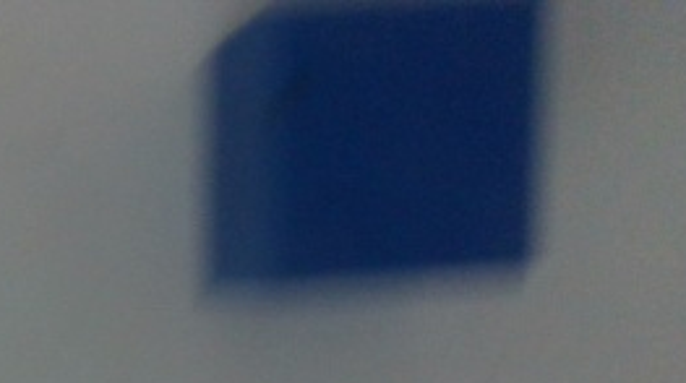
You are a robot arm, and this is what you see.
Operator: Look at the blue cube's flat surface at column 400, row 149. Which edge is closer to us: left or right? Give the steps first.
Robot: Normal (right, down, forward): [0.34, -0.11, -0.93]
Result: left
